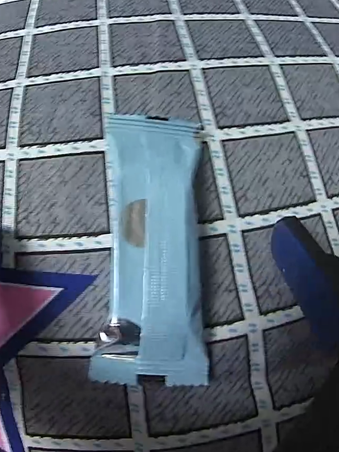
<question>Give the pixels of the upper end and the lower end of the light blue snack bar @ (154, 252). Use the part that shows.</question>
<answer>(153, 114) and (152, 387)</answer>
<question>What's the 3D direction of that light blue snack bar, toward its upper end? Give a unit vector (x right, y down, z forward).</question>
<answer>(-0.03, -0.96, 0.28)</answer>
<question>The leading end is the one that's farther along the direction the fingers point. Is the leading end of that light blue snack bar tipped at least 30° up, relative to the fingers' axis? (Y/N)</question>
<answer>Y</answer>
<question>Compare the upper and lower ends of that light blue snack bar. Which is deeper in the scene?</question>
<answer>Upper</answer>
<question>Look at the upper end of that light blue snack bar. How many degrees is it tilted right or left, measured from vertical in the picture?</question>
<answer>0°</answer>
